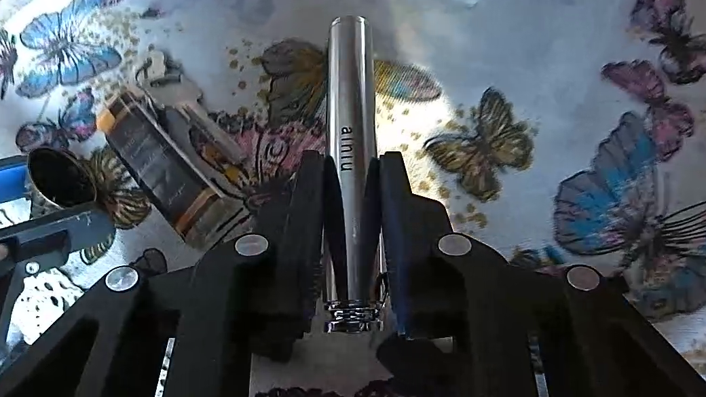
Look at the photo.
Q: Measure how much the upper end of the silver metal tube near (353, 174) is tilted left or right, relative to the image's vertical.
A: left by 2 degrees
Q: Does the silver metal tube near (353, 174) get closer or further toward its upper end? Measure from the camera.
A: further
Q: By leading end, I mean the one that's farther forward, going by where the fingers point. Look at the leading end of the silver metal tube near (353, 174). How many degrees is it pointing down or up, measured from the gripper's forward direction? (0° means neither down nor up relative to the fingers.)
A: up by 40 degrees
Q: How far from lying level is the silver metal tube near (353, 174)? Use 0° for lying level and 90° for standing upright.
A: 6 degrees
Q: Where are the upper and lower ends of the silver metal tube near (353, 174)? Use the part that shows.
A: (346, 16) and (360, 331)
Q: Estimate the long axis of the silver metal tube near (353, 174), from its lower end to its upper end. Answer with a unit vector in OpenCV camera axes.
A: x=-0.04, y=-0.96, z=0.29
